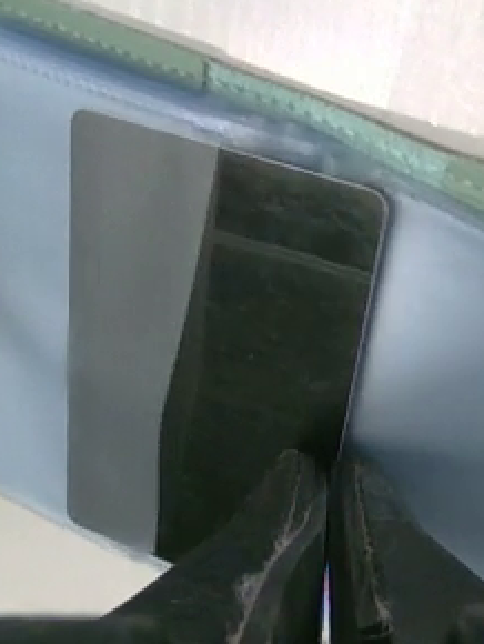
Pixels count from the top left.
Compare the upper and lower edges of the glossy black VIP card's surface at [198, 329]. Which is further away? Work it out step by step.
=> Normal (right, down, forward): (-0.49, 0.32, -0.81)
Result: lower
